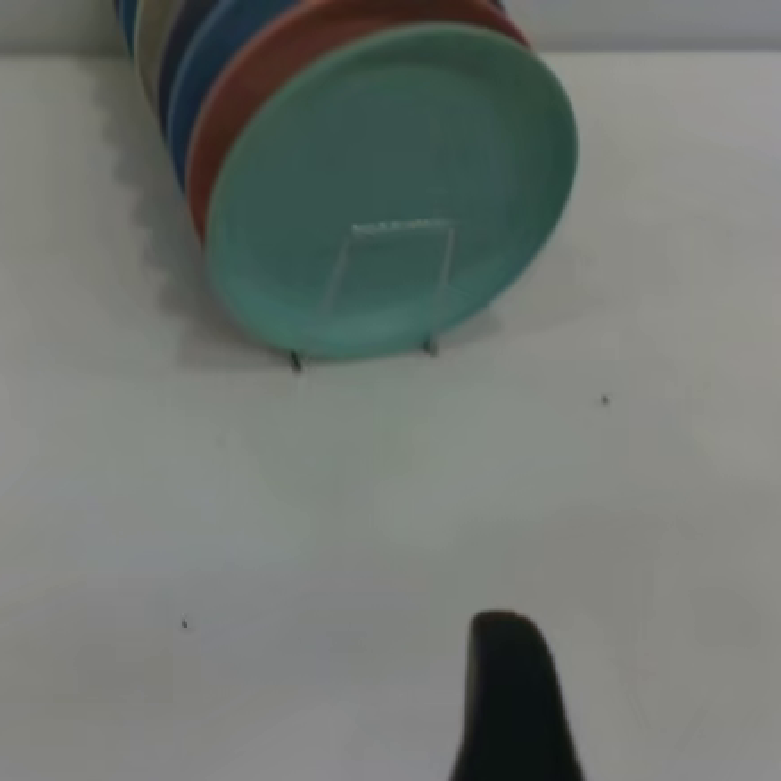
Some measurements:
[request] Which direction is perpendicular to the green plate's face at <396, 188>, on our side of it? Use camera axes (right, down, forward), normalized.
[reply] [0.30, 0.72, -0.63]
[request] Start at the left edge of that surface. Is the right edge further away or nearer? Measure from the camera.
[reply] Further away.
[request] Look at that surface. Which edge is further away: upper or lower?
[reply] The lower edge.
